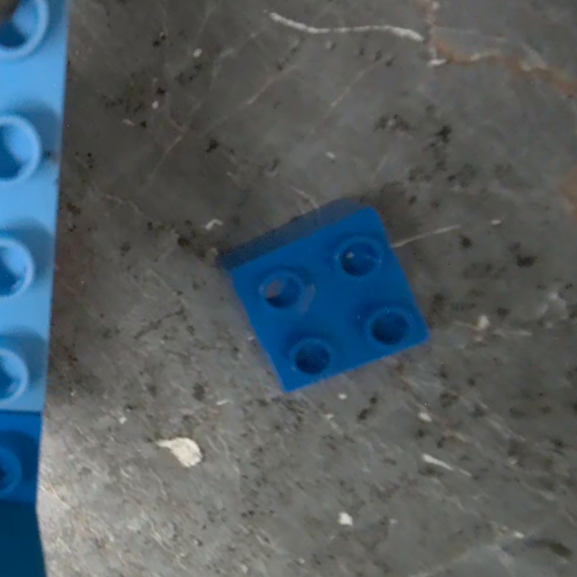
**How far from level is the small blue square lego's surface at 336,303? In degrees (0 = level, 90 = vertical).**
2°

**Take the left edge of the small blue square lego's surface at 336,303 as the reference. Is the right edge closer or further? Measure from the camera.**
further

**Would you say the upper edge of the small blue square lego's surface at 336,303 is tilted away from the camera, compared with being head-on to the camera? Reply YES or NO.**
NO

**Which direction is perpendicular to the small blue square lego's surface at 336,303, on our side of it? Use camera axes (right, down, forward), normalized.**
x=0.23, y=0.19, z=-0.96

